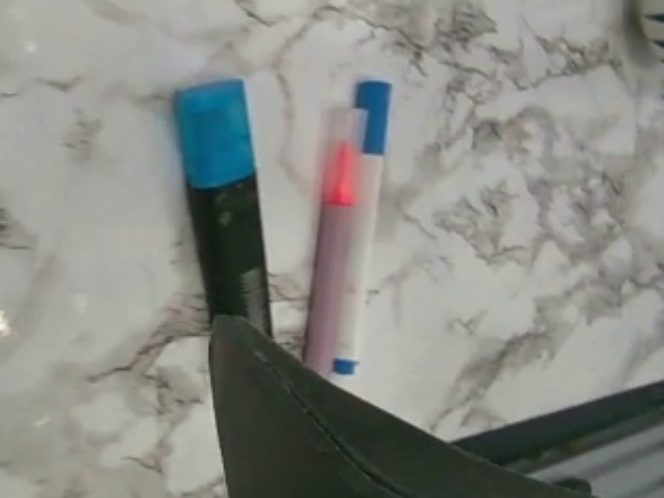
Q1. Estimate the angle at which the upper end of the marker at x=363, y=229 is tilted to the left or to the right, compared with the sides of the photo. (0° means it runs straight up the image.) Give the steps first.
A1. Ends: upper x=382, y=80; lower x=345, y=376
Result: 7° right

